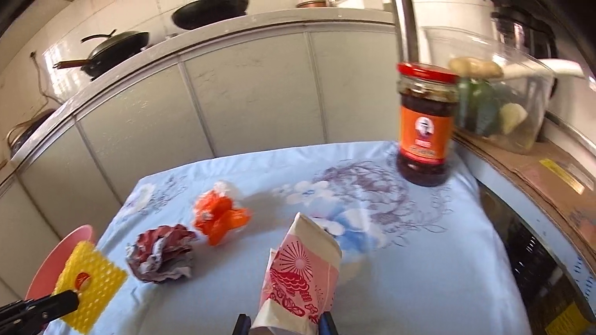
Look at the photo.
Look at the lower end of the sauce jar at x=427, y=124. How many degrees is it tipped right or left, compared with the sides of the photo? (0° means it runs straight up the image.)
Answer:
6 degrees left
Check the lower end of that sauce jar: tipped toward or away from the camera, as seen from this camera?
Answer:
away from the camera
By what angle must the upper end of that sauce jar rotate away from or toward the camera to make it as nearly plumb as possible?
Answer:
turn it 1 degree away from the camera
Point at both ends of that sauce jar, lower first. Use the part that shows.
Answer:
x=418, y=184 and x=430, y=64
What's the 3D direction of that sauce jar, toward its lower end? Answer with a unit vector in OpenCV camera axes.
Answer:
x=0.14, y=0.85, z=0.50
